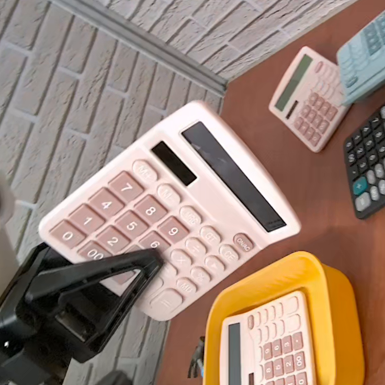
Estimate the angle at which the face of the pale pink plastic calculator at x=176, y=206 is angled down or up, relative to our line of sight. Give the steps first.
Normal (right, down, forward): x=-0.16, y=0.43, z=-0.89
Result: 28 deg down

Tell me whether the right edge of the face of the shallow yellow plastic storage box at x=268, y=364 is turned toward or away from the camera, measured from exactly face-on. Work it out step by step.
Normal (right, down, forward): x=-0.74, y=-0.36, z=-0.57
Result: toward the camera

